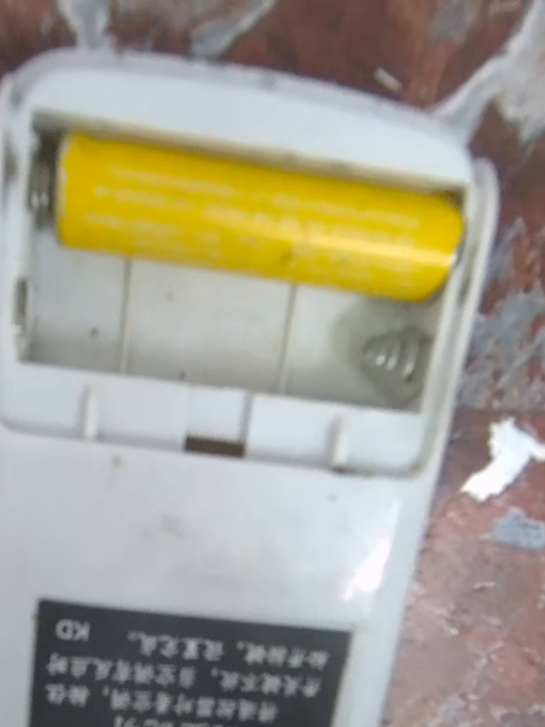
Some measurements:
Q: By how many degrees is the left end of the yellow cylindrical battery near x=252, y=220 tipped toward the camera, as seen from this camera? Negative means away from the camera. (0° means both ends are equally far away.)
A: 9
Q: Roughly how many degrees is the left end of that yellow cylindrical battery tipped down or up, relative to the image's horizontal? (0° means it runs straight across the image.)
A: up by 11 degrees
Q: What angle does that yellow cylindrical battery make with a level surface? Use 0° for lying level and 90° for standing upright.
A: 2 degrees
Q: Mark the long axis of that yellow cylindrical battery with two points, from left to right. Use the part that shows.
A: x=55, y=182 and x=455, y=259
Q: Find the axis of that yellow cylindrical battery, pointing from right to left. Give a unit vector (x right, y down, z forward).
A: x=-0.96, y=-0.18, z=-0.20
